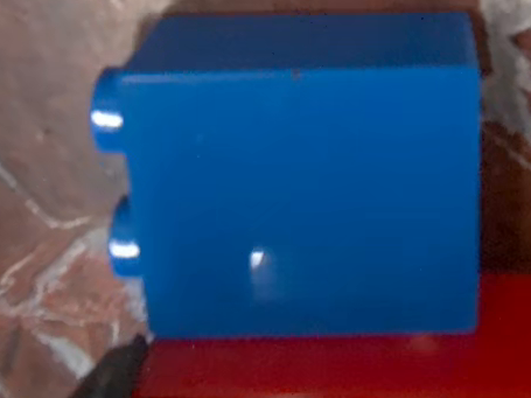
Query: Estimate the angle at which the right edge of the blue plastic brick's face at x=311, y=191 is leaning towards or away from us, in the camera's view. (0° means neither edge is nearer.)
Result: 7° towards us
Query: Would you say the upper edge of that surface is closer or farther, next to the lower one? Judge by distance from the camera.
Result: closer
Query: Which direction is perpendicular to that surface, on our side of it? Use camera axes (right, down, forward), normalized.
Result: x=-0.16, y=0.53, z=-0.83
